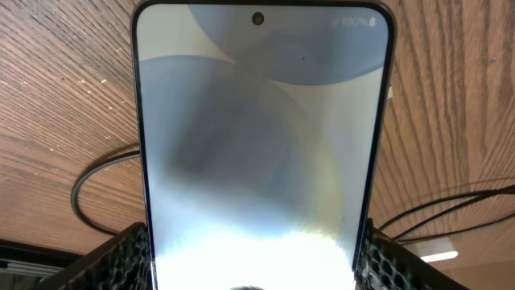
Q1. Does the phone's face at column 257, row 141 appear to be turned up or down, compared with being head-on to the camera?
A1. Down

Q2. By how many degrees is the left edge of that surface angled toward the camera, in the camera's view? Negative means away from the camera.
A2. -2

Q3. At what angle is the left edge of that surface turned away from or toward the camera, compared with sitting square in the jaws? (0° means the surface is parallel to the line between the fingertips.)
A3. Away from the camera by 2 degrees

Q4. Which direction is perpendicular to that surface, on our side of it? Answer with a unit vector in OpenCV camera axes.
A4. x=-0.04, y=0.38, z=-0.92

